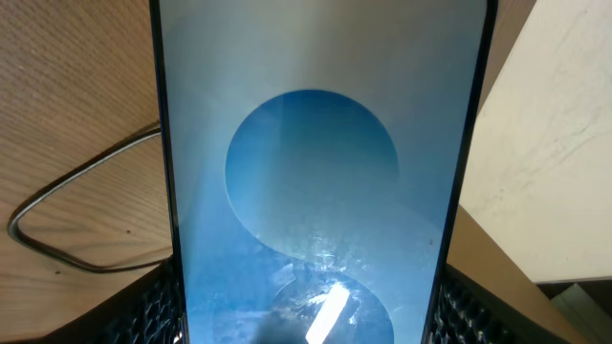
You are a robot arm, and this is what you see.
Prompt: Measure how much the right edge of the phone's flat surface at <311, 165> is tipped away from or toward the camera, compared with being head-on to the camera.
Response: toward by 3 degrees

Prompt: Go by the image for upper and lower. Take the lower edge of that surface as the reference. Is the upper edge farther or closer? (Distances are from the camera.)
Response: closer

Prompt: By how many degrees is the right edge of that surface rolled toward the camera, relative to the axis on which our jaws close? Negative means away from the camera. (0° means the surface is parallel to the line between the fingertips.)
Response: 4

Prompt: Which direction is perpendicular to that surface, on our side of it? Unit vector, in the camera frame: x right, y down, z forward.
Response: (-0.07, 0.30, -0.95)

